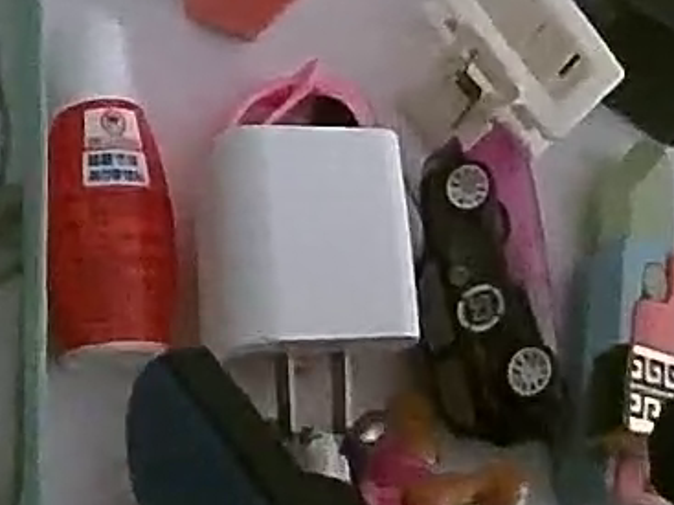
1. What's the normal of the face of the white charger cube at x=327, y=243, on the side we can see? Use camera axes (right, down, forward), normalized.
[0.46, -0.27, -0.85]
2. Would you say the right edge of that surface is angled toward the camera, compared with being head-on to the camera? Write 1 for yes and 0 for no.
0
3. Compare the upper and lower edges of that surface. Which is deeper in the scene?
the upper edge
